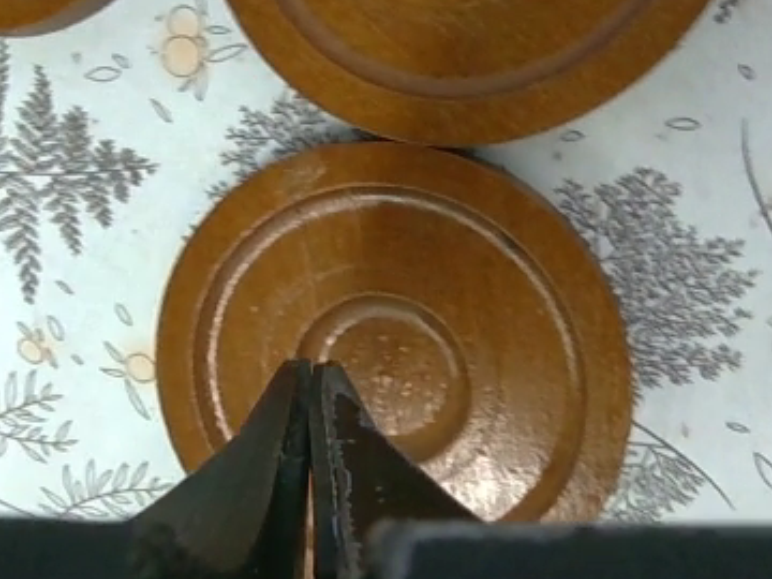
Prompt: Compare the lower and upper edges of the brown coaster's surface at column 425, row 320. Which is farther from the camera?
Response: lower

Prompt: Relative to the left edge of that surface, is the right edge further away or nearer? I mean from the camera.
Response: nearer

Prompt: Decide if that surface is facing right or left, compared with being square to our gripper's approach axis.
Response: left

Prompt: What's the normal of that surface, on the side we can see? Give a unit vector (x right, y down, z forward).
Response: x=-0.26, y=0.24, z=-0.94

